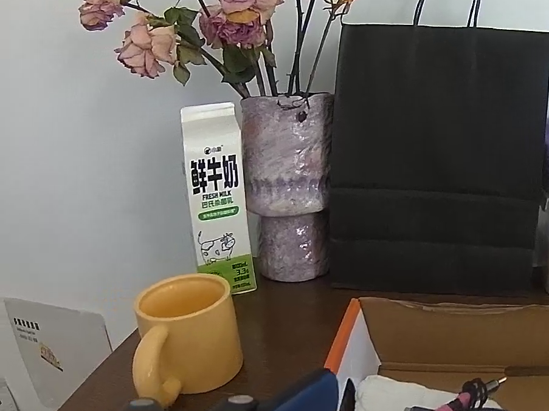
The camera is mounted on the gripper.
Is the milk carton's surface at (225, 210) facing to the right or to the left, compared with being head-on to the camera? right
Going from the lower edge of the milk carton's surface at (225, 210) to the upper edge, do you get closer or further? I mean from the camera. closer
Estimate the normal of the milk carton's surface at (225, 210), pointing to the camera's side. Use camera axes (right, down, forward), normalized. [0.27, 0.19, -0.94]
